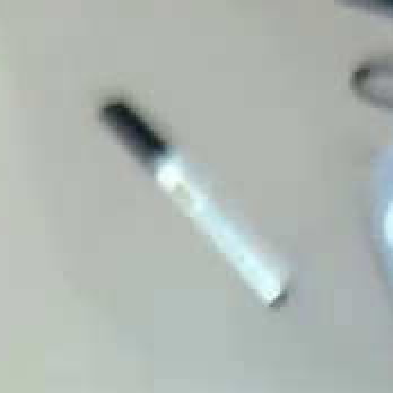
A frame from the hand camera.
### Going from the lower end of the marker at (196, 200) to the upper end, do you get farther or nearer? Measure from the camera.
farther

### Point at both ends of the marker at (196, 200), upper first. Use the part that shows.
(107, 102) and (281, 301)

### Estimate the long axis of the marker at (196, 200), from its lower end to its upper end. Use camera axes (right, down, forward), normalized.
[-0.61, -0.71, 0.35]

